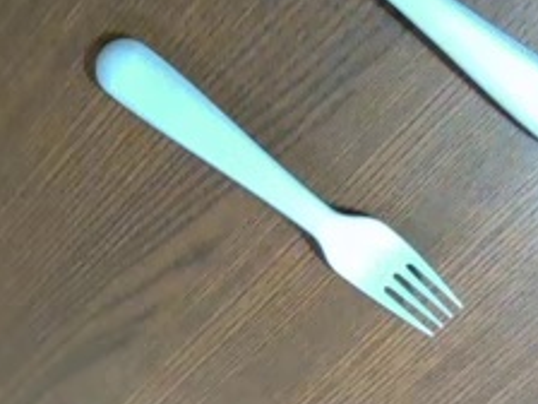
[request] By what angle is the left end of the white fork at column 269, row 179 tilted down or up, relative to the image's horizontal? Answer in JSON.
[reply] {"direction": "up", "degrees": 38}
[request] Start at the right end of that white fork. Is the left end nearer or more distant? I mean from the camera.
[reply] nearer
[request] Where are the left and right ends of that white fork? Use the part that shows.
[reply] column 102, row 50 and column 449, row 318
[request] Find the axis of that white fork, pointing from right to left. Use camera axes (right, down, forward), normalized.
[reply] x=-0.76, y=-0.59, z=-0.28
